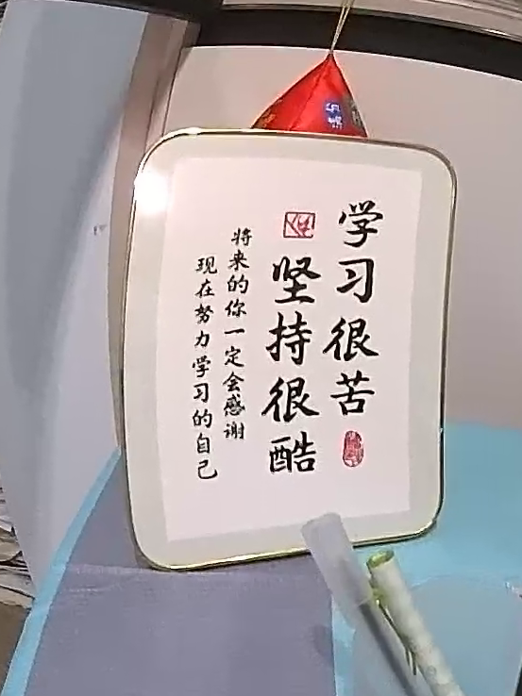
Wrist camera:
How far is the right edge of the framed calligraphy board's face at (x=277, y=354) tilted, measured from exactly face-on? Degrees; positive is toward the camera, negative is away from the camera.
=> -7
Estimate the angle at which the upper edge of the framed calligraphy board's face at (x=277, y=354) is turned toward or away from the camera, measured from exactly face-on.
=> away by 2°
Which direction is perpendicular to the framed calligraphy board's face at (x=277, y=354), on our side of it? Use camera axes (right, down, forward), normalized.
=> x=0.09, y=-0.05, z=-1.00
